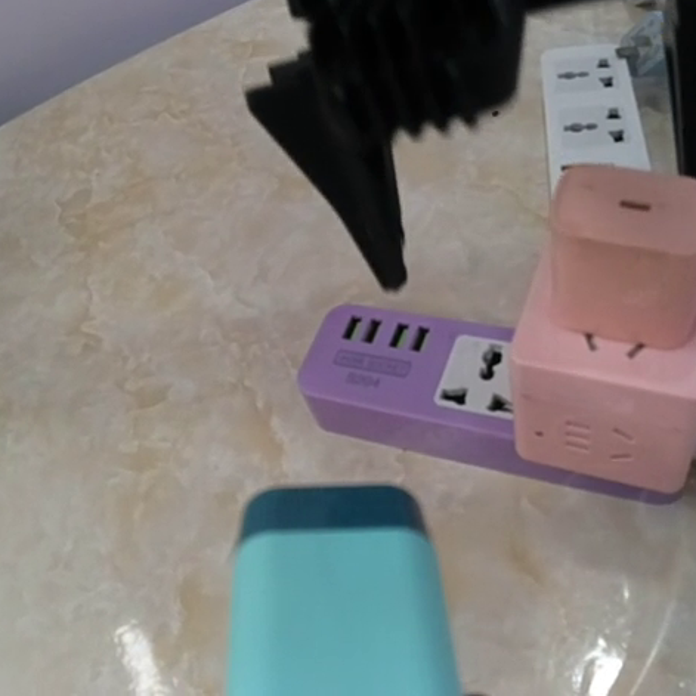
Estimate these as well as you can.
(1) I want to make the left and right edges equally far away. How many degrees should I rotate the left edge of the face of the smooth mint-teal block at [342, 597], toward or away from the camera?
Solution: turn it 5 degrees away from the camera
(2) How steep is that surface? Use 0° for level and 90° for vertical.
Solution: 24 degrees
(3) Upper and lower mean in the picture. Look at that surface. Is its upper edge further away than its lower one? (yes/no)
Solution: yes
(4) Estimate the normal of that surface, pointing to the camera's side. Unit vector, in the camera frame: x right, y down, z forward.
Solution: x=0.08, y=-0.81, z=-0.58
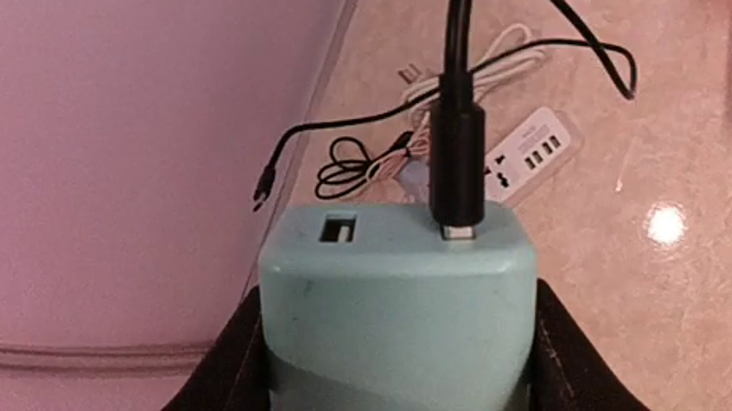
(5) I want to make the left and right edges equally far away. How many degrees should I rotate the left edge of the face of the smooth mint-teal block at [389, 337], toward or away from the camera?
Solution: turn it 1 degree toward the camera
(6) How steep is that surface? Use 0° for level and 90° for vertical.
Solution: 40 degrees
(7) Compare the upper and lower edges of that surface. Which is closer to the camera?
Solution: the upper edge
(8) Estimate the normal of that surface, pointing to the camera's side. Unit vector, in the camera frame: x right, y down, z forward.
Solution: x=-0.06, y=0.19, z=-0.98
